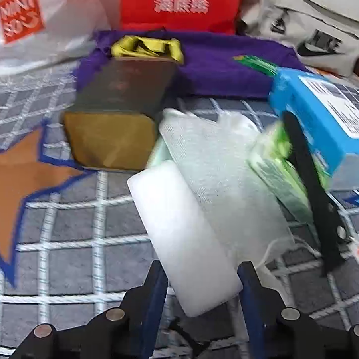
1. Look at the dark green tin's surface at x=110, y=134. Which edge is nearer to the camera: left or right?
right
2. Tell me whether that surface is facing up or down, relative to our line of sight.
down
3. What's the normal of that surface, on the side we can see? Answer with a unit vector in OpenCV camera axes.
(-0.11, 0.75, -0.65)
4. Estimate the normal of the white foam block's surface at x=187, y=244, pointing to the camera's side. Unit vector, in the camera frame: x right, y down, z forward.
(-0.13, -0.39, -0.91)
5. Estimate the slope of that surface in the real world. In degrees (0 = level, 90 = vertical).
21°
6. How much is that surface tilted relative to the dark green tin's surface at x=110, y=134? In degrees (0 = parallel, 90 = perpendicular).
72°
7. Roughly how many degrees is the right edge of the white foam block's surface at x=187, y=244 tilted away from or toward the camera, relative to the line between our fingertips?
4° toward
